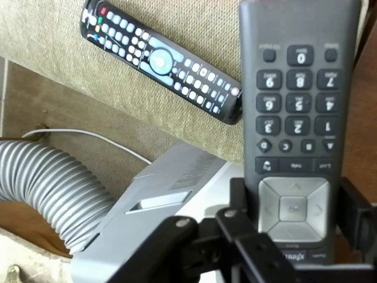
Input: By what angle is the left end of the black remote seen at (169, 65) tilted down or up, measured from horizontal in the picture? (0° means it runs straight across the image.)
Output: up by 31°
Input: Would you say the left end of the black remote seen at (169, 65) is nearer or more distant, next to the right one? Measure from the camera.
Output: more distant
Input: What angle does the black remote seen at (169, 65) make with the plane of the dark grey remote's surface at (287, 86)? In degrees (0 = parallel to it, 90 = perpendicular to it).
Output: 2°
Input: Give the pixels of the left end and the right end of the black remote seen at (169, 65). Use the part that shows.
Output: (80, 12) and (244, 110)
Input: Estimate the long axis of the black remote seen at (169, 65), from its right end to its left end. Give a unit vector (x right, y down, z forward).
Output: [-0.86, -0.50, 0.09]
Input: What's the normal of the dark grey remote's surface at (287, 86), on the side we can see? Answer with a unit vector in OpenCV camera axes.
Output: [-0.23, 0.29, -0.93]
